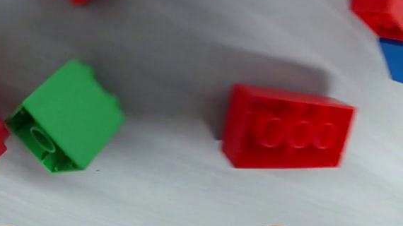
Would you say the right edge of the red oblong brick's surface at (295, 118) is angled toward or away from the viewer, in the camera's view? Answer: away from the viewer
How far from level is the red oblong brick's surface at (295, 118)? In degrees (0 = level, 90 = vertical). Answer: 3°
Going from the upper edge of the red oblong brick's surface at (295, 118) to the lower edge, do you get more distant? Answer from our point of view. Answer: yes
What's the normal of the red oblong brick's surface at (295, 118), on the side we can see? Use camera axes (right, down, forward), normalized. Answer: [0.26, 0.23, -0.94]
